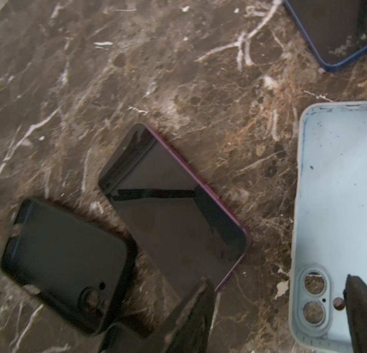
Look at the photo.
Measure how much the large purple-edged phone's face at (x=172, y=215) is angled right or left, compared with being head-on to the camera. left by 41°
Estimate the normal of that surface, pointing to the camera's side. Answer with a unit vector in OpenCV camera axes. [-0.62, -0.10, -0.78]
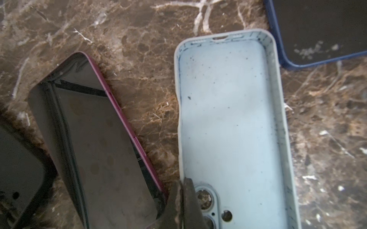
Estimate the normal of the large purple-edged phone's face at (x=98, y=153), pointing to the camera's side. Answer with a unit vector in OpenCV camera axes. [-0.11, -0.05, -0.99]
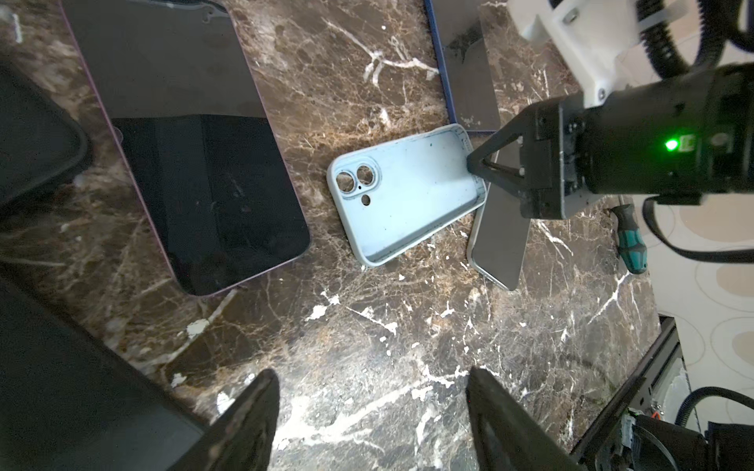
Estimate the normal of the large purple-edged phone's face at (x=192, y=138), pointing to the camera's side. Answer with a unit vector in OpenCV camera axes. [0.51, -0.11, -0.85]
